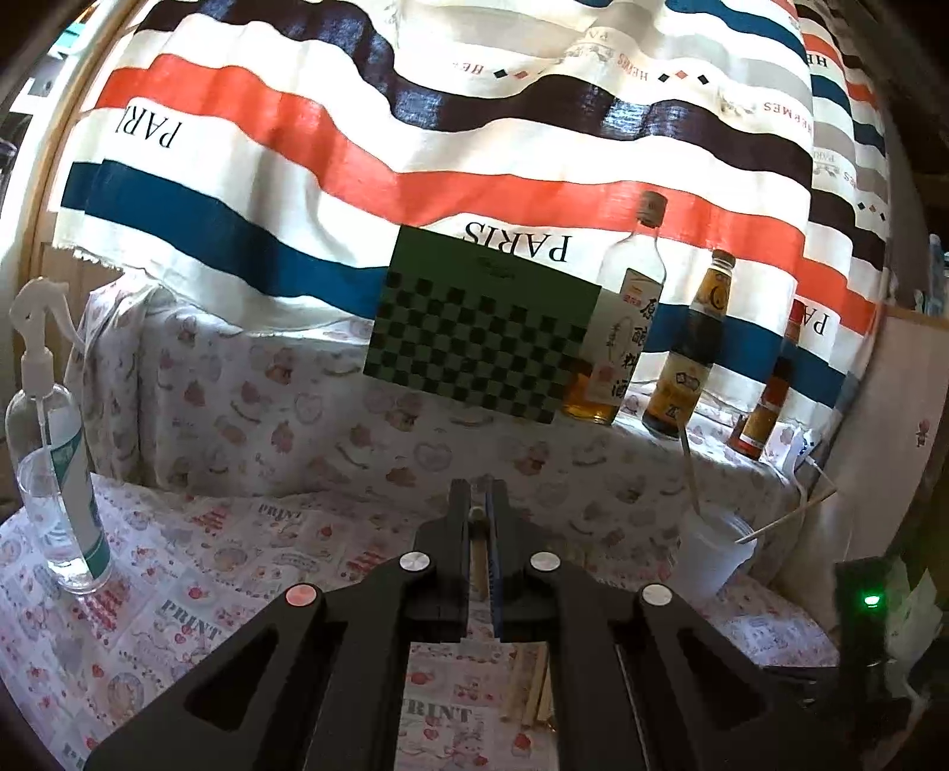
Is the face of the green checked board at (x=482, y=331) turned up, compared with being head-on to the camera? no
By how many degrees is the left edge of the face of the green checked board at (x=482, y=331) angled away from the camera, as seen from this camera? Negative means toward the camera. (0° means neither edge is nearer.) -3
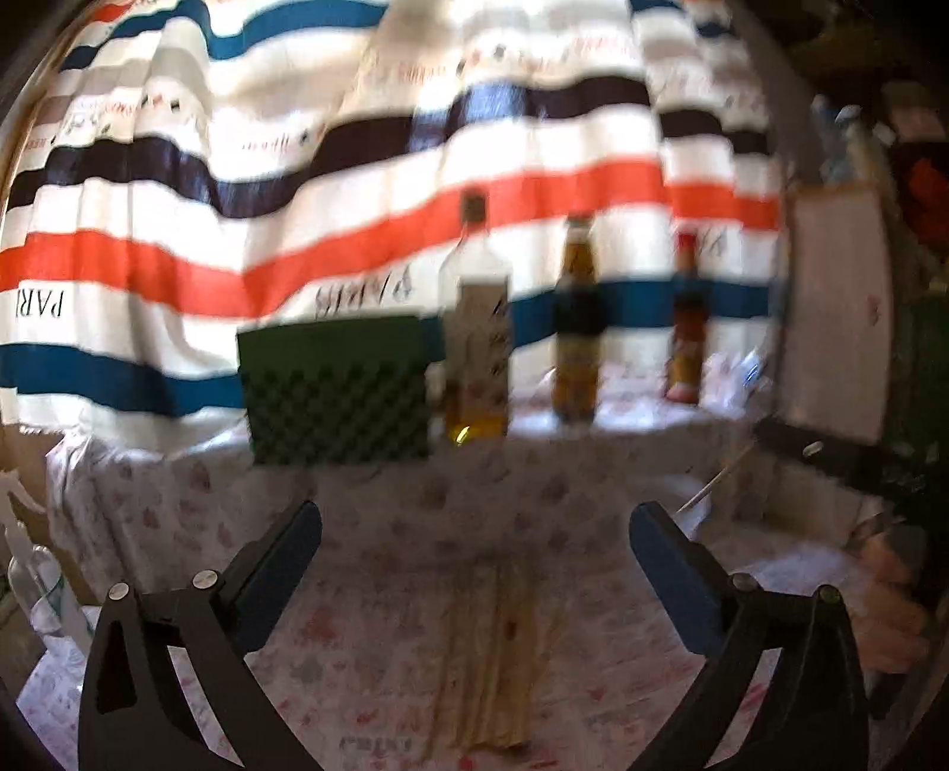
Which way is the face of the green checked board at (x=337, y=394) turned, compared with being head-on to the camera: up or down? down
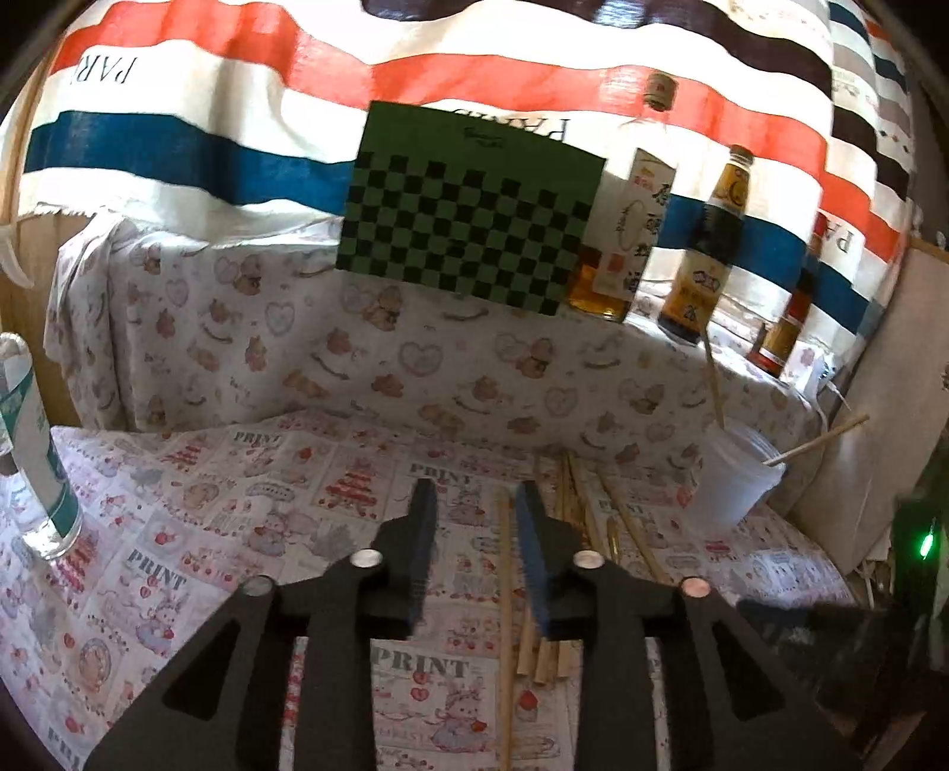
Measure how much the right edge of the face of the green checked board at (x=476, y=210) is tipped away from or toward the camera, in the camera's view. away by 2 degrees
